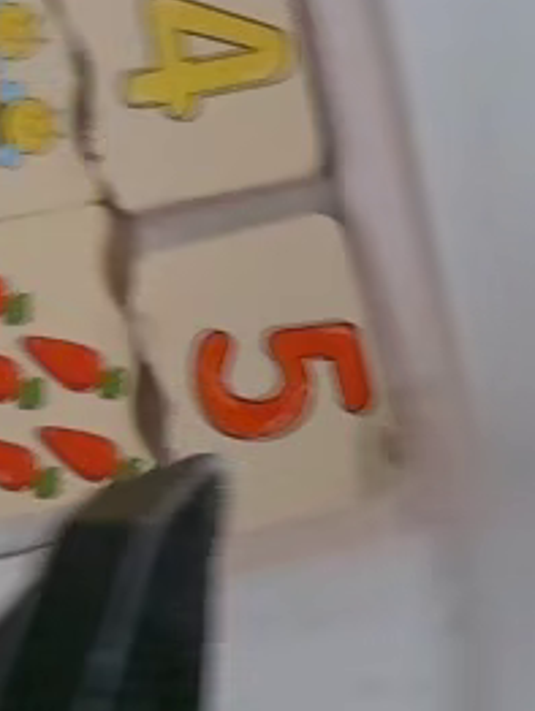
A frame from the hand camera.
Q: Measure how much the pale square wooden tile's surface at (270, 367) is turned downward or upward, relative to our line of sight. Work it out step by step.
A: Normal (right, down, forward): (0.01, 0.00, -1.00)
Result: 1° down
